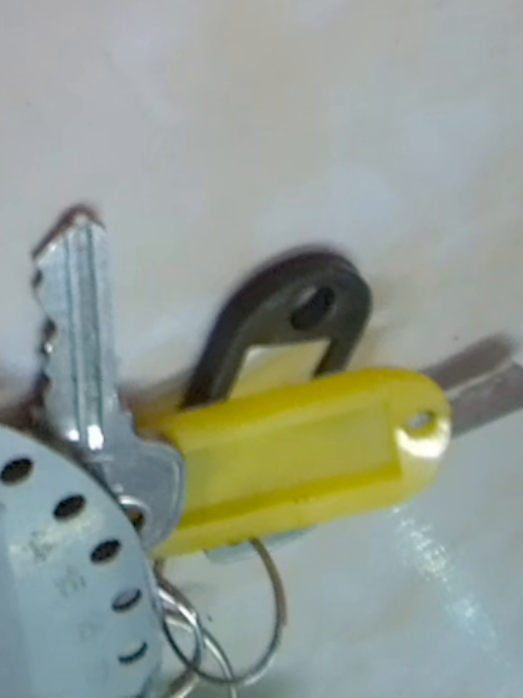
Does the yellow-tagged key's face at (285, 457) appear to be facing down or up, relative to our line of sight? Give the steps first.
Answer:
Normal (right, down, forward): x=0.39, y=0.72, z=-0.57
Result: down
